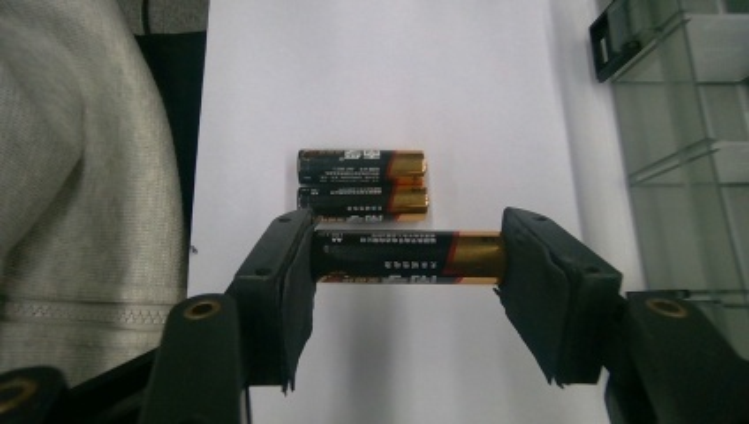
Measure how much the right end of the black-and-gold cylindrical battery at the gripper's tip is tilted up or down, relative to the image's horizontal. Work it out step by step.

Ends: right (504, 260); left (312, 254)
Result: down by 2°

